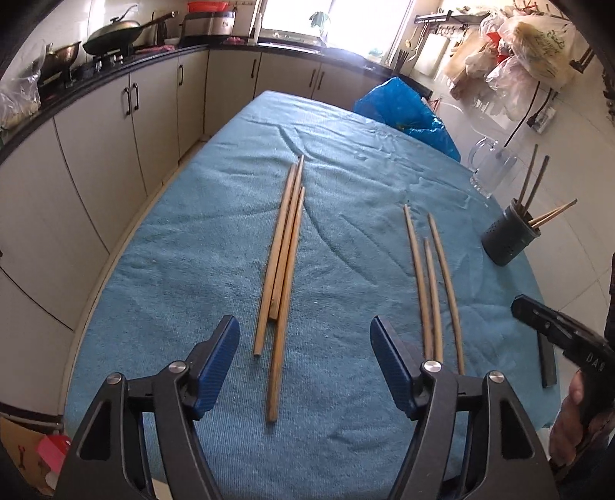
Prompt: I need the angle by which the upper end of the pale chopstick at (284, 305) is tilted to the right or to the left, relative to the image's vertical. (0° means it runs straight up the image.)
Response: right by 8 deg

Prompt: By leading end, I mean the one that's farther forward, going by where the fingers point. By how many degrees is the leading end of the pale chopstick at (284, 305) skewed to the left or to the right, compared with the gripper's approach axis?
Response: right by 6 deg

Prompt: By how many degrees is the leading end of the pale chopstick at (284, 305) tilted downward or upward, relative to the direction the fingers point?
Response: up by 36 deg

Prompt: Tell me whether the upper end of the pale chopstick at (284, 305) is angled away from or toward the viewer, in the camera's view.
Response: away

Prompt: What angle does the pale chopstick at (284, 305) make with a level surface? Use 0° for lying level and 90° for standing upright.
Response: 1 deg

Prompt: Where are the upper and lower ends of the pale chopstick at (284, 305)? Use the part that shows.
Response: (302, 187) and (269, 422)

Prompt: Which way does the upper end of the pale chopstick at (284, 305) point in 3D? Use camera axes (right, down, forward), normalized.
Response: x=0.08, y=-0.76, z=0.64

